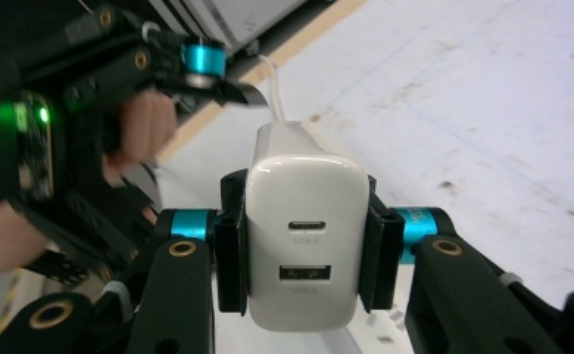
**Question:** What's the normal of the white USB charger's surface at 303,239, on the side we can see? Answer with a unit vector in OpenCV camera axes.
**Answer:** (0.10, 0.27, -0.96)

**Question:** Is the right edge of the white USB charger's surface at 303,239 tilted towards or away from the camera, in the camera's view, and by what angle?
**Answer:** Away by 9 deg

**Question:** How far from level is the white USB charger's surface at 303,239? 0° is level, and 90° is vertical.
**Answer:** 60 deg

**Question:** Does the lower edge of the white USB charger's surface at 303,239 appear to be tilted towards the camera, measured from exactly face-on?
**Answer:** No

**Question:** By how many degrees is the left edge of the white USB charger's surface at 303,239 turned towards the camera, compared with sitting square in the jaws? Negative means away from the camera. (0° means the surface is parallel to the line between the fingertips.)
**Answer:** 1

